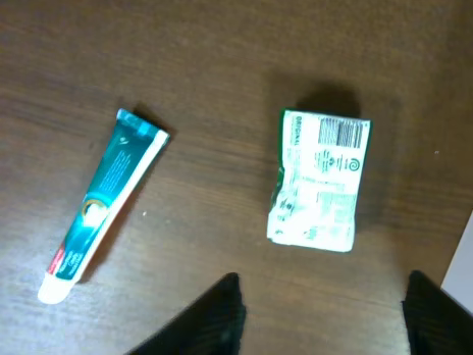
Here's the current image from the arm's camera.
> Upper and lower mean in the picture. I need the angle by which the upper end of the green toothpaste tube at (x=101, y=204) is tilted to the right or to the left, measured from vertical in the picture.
29° to the right
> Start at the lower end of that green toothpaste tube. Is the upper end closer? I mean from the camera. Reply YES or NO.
YES
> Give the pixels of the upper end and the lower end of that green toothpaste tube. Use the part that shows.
(x=148, y=121) and (x=46, y=303)
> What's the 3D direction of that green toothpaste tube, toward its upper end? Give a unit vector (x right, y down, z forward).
(0.48, -0.85, -0.19)
